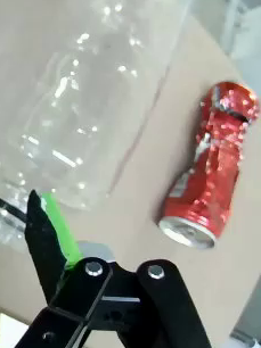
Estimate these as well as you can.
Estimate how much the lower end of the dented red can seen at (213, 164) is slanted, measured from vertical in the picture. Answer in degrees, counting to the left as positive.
15
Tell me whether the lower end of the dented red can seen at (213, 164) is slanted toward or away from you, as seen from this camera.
toward
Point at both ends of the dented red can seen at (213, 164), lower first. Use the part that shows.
(186, 245) and (232, 80)
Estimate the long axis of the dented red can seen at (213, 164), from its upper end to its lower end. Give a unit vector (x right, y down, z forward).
x=-0.35, y=0.88, z=-0.31
